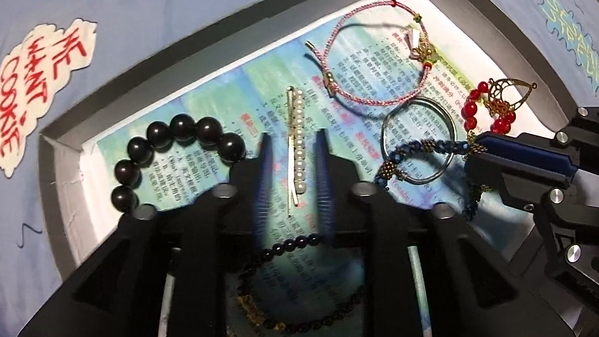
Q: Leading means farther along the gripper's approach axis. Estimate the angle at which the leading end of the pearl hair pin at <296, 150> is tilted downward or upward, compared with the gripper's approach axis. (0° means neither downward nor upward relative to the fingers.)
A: Up by 44 deg
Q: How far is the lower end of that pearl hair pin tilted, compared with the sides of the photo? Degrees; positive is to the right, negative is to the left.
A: 0
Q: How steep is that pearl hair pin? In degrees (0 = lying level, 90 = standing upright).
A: 2 deg
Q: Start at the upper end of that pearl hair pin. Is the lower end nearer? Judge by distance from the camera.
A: Yes
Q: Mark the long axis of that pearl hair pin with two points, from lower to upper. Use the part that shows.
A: <296, 213> and <295, 86>
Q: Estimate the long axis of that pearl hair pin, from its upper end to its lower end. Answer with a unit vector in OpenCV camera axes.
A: x=0.01, y=0.98, z=-0.18
